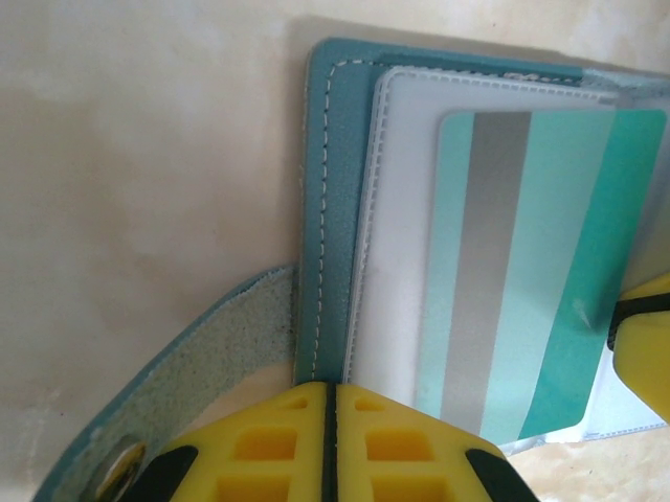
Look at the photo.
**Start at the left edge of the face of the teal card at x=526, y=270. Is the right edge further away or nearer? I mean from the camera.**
further away

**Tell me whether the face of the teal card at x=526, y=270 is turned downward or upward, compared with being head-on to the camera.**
down

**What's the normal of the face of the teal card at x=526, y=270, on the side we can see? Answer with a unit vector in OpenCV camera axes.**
x=0.30, y=0.31, z=-0.90

